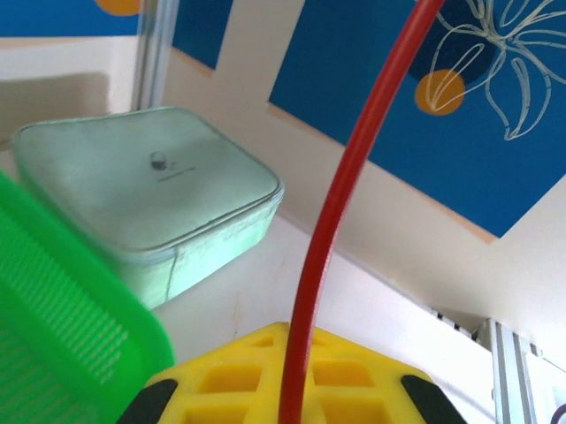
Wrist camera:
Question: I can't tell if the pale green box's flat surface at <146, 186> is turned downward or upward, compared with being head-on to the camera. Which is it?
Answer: Upward

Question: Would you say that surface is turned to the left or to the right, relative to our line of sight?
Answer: To the right

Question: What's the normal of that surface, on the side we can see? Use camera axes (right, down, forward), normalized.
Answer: [0.35, -0.74, -0.57]

